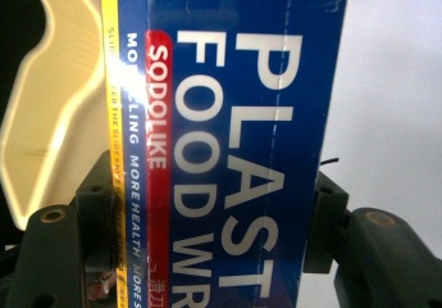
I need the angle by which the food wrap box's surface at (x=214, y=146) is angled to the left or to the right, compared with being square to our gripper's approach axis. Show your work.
Normal (right, down, forward): [0.22, 0.28, -0.94]
Fingers: [-0.18, -0.30, 0.94]
Result: 2° right
